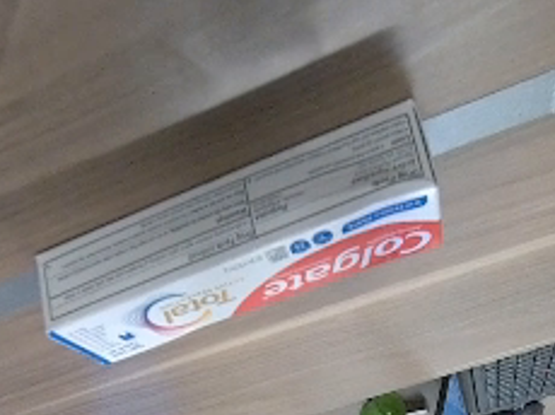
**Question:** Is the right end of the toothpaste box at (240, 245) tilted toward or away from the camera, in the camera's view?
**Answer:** toward the camera

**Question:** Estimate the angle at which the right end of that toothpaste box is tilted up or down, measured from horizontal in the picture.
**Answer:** 21 deg up

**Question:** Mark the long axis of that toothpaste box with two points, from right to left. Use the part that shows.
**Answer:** (432, 169) and (43, 322)

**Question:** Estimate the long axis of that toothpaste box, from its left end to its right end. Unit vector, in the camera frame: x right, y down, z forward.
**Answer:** [0.93, -0.33, -0.14]

